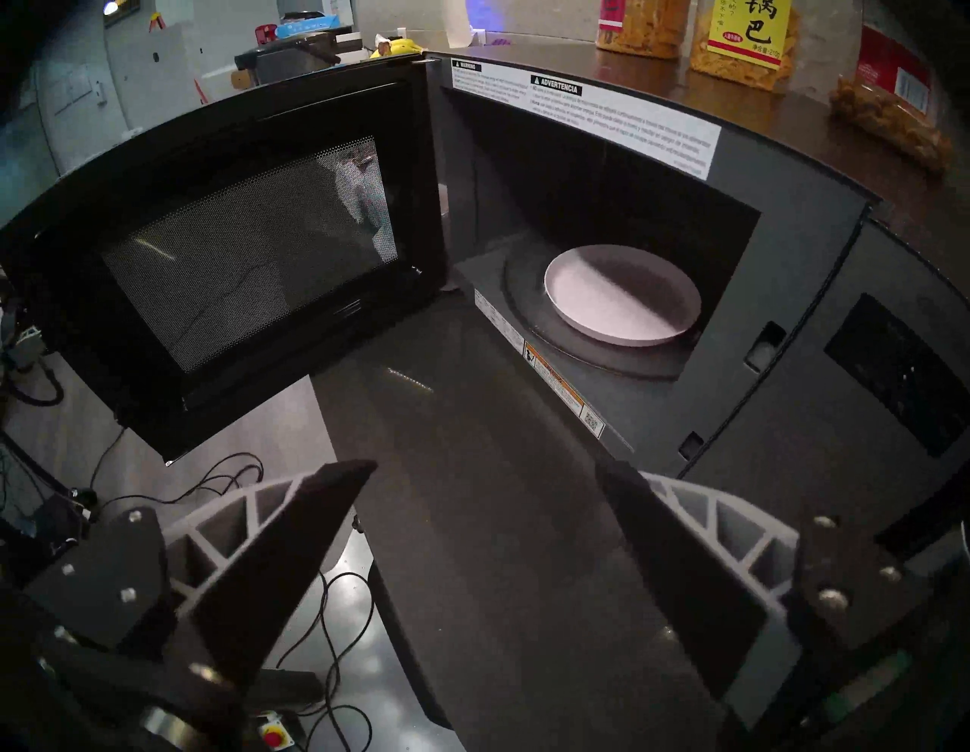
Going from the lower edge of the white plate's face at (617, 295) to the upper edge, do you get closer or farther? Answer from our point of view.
farther
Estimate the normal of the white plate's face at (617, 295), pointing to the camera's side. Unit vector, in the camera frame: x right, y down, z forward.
(-0.02, -0.63, -0.78)
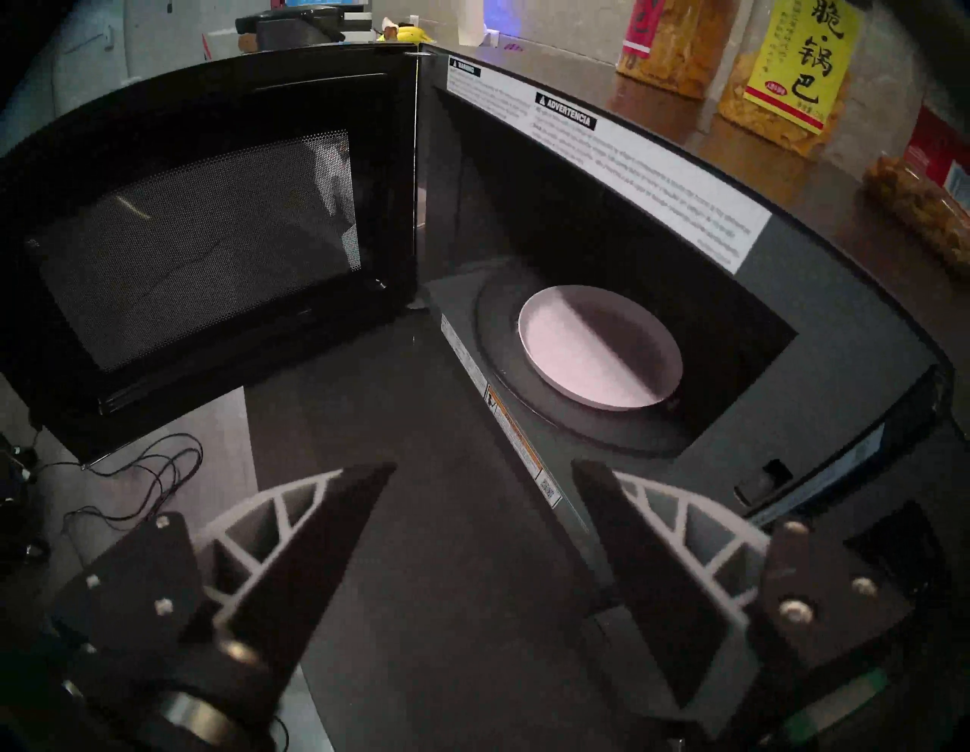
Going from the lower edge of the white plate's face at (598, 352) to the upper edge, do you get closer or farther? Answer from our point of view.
farther
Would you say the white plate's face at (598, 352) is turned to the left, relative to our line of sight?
no
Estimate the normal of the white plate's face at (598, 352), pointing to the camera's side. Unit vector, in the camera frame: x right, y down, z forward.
(0.13, -0.63, -0.76)
